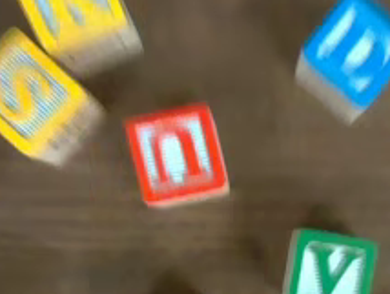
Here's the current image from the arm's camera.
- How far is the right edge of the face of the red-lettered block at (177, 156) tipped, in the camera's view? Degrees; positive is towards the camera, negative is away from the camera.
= 7
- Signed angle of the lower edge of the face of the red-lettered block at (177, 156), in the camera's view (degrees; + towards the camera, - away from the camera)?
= 7
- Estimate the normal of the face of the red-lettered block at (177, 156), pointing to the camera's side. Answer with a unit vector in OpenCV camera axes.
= (-0.10, -0.13, -0.99)
